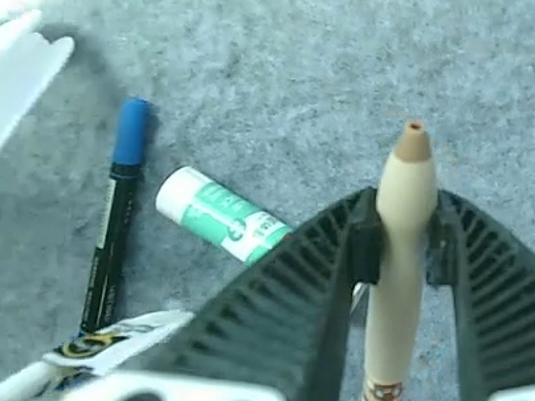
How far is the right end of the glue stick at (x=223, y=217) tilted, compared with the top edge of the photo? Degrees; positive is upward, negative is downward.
-31
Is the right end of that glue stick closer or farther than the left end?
Closer
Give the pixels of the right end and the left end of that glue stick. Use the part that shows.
(x=280, y=251) and (x=164, y=182)
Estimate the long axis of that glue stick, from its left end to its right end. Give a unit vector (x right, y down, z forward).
x=0.80, y=0.49, z=-0.34
